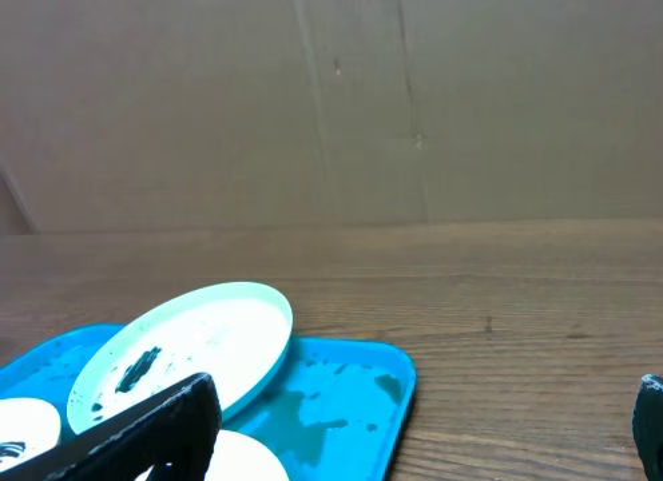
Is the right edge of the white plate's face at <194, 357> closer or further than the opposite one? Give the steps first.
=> Normal (right, down, forward): (-0.26, -0.84, -0.48)
Result: closer
